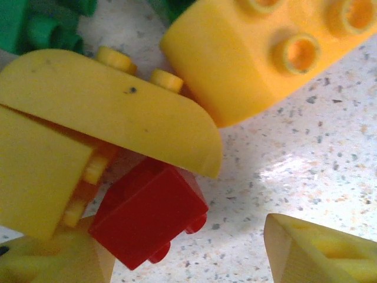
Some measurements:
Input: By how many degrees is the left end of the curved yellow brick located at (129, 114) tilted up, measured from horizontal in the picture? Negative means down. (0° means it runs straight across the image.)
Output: 22
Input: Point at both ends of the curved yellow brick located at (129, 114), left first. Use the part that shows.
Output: (4, 63) and (225, 154)
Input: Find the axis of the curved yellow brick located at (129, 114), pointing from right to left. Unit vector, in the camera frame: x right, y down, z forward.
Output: x=-0.91, y=-0.37, z=-0.17
